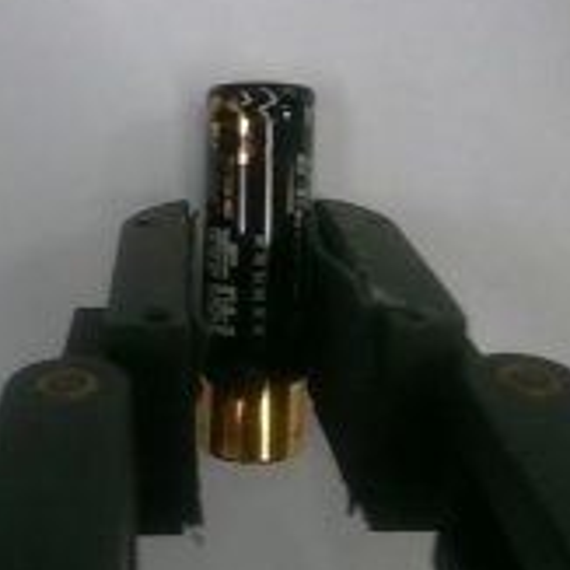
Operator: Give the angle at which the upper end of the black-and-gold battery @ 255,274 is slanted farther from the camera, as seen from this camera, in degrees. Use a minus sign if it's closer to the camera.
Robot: -8
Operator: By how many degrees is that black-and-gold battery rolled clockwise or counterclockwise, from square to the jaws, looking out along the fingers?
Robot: 3° counterclockwise
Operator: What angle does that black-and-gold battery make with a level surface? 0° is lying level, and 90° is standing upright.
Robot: 1°
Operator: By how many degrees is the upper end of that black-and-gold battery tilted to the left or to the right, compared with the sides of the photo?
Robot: 2° to the left
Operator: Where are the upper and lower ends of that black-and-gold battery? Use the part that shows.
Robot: 250,85 and 261,463
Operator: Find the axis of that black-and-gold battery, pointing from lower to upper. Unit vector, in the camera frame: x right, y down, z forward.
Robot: [-0.02, -0.99, -0.14]
